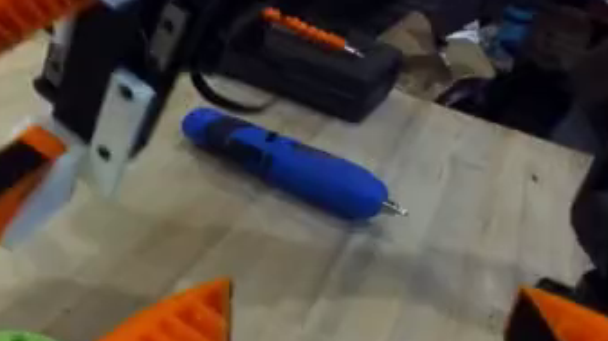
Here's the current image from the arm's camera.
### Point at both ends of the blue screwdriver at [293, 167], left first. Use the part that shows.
[183, 120] and [405, 215]

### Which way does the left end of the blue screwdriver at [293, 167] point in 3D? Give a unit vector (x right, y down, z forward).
(-0.88, -0.38, 0.29)

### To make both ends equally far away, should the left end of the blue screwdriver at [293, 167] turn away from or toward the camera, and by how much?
Turn it 18° toward the camera

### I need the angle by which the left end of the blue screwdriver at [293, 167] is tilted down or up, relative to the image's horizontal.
23° up

